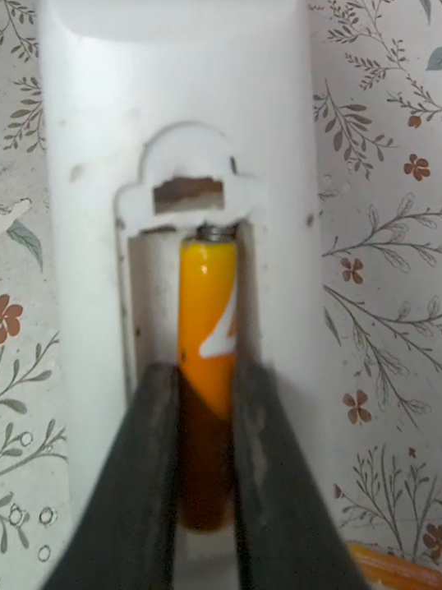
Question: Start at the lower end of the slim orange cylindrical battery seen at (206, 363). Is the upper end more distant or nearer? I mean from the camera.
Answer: Nearer

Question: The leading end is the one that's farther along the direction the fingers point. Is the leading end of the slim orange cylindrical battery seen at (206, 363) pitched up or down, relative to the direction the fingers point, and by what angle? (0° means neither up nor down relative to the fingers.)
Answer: Up by 68°

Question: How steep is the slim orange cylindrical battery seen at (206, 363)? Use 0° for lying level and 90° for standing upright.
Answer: 37°

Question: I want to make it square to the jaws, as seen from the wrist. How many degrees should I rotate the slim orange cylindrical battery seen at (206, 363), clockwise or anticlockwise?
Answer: Turn it anticlockwise by 1°

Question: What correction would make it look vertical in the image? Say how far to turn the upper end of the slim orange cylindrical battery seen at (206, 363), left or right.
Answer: 0°

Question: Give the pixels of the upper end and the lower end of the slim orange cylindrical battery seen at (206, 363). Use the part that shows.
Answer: (207, 226) and (205, 530)

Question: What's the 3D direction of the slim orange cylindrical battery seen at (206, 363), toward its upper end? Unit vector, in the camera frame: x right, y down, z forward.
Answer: (0.01, -0.91, -0.42)

